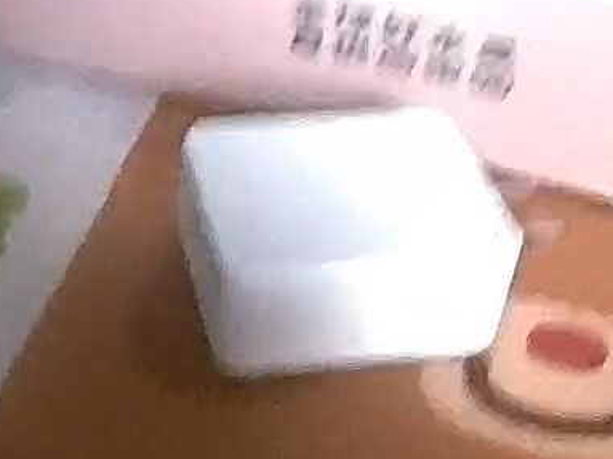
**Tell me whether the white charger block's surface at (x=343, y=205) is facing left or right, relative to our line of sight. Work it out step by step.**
Normal (right, down, forward): (0.09, -0.77, -0.63)
Result: right

